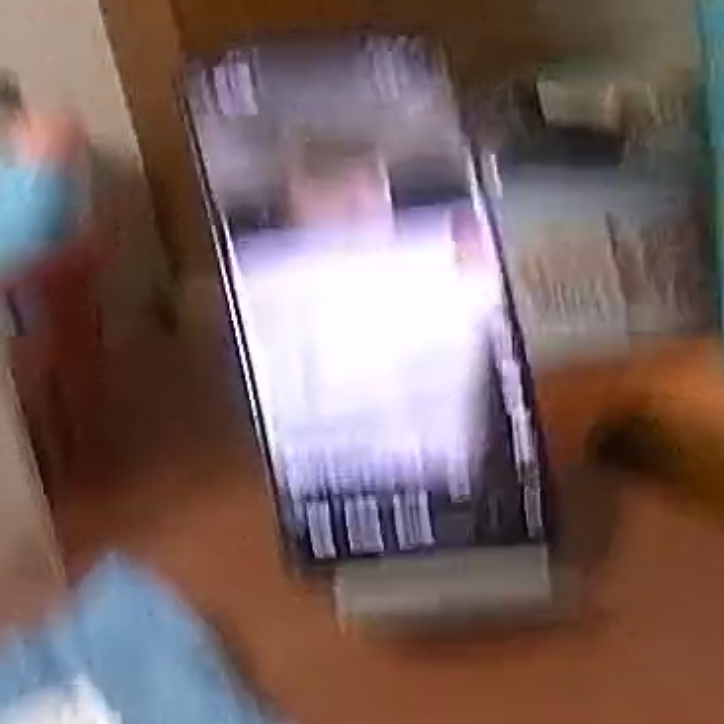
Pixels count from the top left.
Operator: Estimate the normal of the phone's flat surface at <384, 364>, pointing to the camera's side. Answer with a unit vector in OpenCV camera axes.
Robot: [0.06, -0.25, -0.97]
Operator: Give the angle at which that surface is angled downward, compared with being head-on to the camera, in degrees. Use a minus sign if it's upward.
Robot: -15
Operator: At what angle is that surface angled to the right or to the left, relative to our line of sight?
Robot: 5 deg right.
